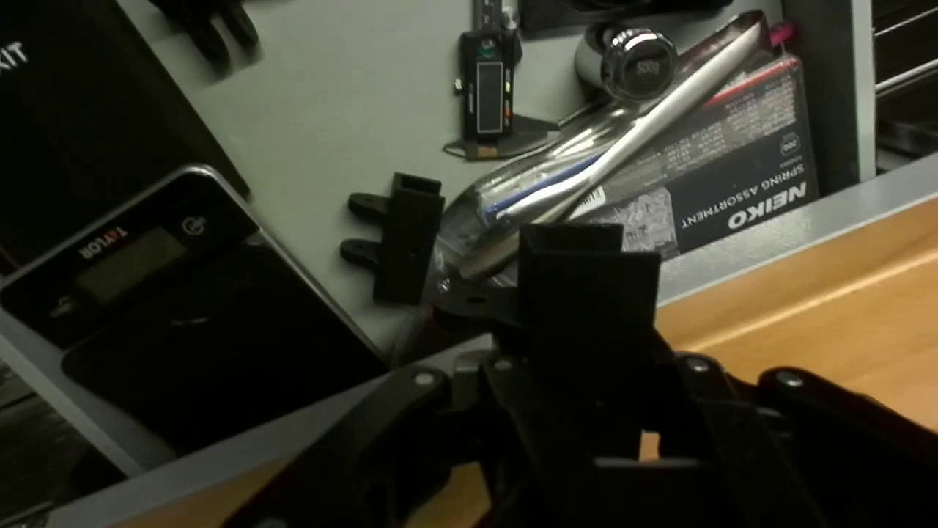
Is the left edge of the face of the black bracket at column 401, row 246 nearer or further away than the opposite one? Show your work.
Normal (right, down, forward): (-0.14, 0.36, -0.92)
Result: further away
